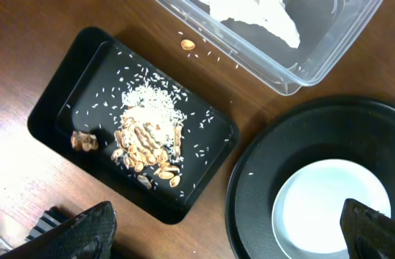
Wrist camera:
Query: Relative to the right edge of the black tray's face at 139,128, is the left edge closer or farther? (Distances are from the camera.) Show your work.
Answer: Normal (right, down, forward): (-0.14, 0.08, -0.99)
Result: farther
